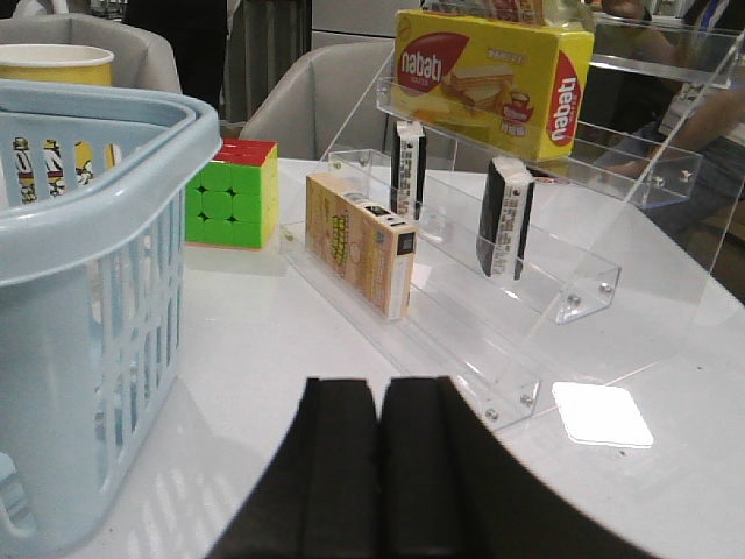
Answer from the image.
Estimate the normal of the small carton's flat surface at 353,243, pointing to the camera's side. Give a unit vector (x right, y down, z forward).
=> x=-0.85, y=0.18, z=-0.50
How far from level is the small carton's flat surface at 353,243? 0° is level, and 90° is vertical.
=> 89 degrees
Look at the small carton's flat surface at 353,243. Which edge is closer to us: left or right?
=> right
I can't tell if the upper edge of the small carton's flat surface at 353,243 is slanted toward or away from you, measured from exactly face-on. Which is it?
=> toward
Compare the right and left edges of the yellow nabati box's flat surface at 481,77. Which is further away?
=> left
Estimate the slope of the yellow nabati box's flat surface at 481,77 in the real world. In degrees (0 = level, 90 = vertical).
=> 89 degrees
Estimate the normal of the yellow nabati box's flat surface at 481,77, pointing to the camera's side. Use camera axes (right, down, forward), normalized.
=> x=-0.84, y=0.22, z=-0.49
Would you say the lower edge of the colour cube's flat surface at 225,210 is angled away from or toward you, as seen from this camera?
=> away
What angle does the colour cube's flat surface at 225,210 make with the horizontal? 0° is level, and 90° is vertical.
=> 89 degrees
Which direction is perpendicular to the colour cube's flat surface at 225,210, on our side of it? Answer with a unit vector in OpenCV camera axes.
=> x=-0.02, y=0.49, z=-0.87
